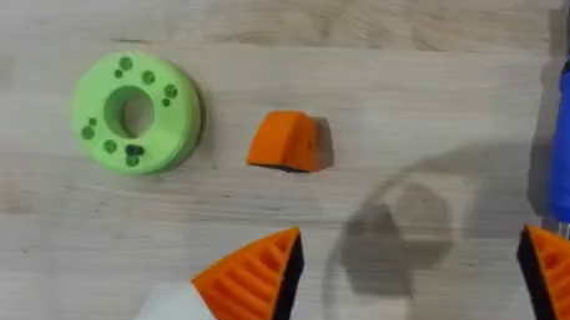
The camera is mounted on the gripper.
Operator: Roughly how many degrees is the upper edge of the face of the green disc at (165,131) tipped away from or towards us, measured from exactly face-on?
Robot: Away from us by 7°
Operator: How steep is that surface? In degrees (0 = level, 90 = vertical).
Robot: 0°
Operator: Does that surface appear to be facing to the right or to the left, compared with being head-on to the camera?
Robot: To the left
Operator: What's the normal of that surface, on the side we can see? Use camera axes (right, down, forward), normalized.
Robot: (-0.29, -0.07, -0.96)
